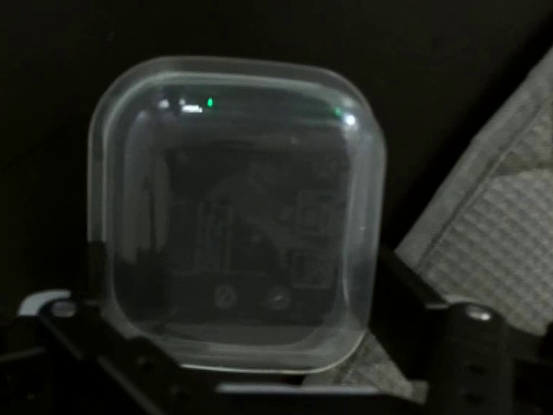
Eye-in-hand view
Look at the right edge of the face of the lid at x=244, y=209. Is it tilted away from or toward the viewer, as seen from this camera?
away from the viewer
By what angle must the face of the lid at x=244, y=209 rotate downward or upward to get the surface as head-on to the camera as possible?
turn it upward by 8°
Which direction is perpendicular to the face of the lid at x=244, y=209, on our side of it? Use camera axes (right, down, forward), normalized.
(0.21, 0.14, -0.97)
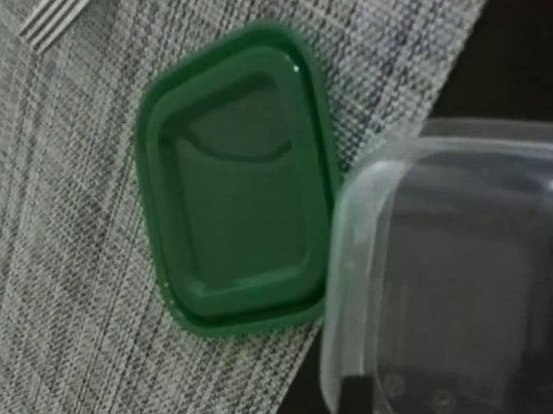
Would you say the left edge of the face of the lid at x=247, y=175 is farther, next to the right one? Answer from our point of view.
yes
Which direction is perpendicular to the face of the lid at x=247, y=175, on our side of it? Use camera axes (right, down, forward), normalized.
(-0.71, 0.02, -0.70)
